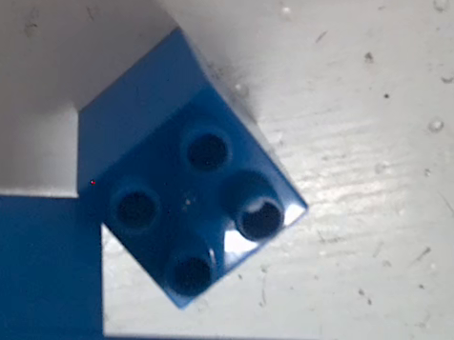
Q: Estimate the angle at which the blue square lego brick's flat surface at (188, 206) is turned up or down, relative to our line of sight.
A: down by 24 deg
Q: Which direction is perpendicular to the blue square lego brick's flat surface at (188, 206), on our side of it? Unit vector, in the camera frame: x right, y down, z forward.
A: [0.19, 0.36, -0.91]
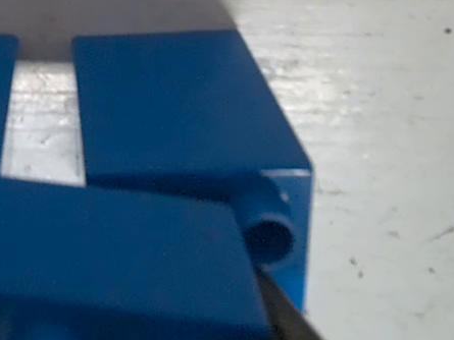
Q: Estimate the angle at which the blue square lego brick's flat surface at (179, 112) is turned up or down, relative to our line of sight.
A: up by 53 deg
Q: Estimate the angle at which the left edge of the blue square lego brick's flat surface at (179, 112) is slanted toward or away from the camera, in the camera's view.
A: toward the camera by 5 deg
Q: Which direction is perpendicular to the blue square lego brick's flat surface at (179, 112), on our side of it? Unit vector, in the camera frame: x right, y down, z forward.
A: [0.09, -0.76, -0.65]
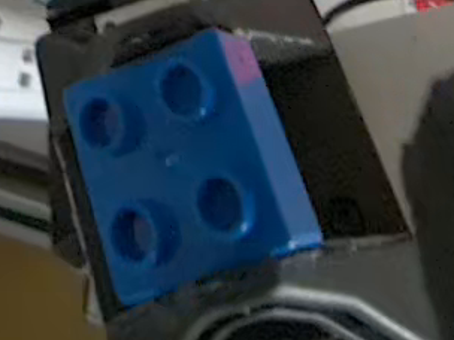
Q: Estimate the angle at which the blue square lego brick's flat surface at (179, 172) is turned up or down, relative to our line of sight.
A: up by 1 deg
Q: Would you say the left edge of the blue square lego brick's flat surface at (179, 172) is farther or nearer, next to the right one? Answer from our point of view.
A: farther
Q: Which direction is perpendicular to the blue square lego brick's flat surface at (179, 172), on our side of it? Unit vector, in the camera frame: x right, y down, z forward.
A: [-0.15, -0.02, -0.99]
